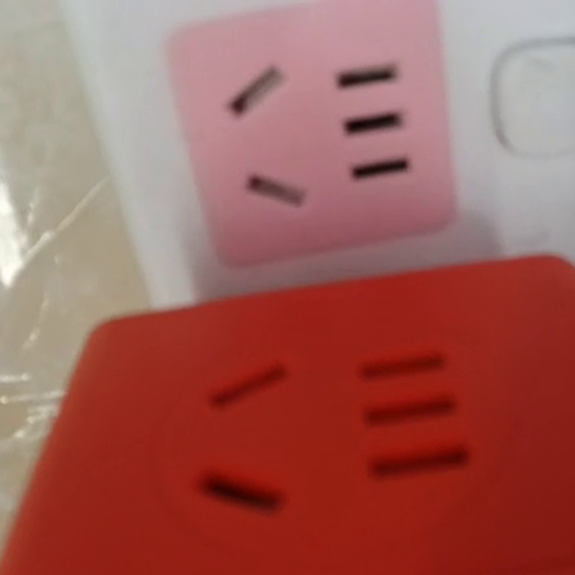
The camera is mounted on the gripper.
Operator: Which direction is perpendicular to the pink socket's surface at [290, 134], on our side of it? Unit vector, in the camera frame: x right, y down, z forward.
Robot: (0.02, 0.49, -0.87)
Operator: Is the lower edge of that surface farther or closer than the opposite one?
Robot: farther
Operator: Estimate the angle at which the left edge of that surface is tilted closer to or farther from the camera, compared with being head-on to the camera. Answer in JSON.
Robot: {"direction": "closer", "degrees": 1}
